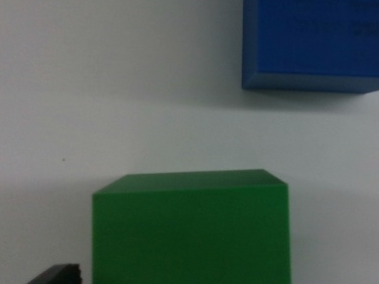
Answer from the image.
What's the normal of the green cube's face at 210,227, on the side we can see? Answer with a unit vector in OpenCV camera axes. (-0.13, 0.03, -0.99)
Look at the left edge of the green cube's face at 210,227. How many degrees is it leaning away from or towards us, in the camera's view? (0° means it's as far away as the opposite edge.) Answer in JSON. {"direction": "away", "degrees": 5}
